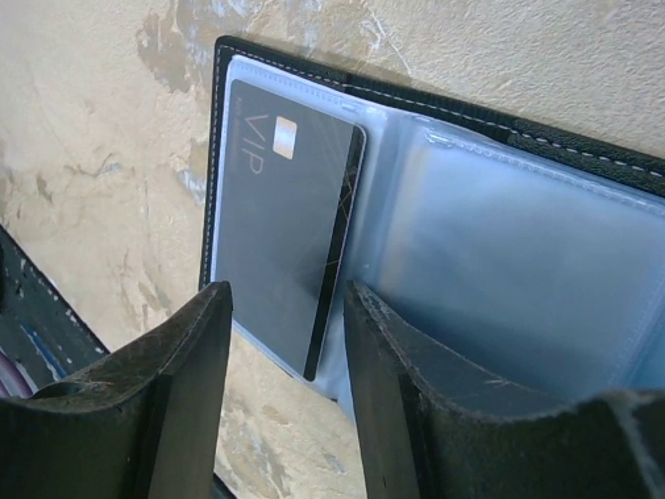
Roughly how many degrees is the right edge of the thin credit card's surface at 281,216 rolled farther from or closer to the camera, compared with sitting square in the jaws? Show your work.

Normal (right, down, forward): [-0.64, 0.28, -0.72]
Line between the fingertips: [1.00, 0.00, 0.08]
Result: closer to the camera by 44°

